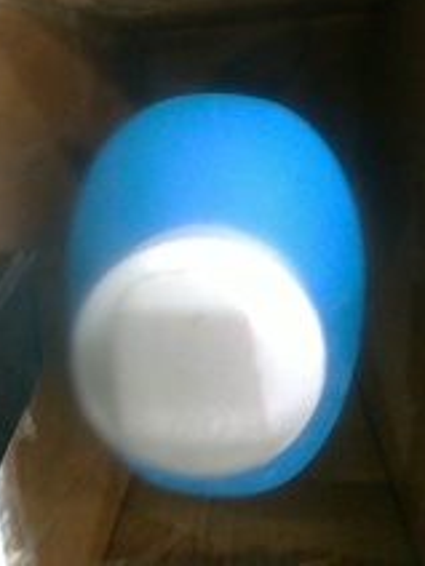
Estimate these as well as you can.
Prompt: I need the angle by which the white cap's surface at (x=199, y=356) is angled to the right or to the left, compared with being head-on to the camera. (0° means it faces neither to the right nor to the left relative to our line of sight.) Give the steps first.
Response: Normal (right, down, forward): (-0.07, 0.30, -0.95)
Result: 6 degrees left.

